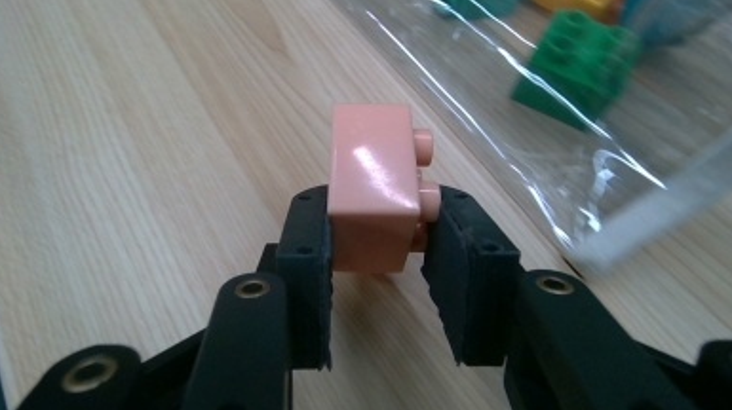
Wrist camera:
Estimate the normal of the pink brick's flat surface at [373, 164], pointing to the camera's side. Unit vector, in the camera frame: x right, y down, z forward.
[-0.01, -0.54, -0.84]
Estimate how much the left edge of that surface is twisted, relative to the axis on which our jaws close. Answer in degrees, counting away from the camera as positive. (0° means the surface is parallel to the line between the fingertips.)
3
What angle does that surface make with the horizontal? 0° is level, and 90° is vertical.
7 degrees.
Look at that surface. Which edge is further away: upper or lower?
Upper.
